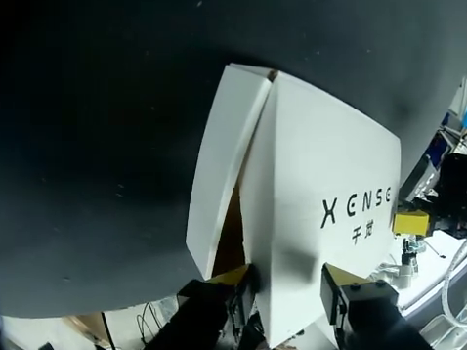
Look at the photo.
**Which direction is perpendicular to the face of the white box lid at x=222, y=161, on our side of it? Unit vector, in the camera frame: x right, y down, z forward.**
x=-0.81, y=0.06, z=-0.58

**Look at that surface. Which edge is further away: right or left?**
Left

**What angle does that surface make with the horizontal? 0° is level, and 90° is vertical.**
85°

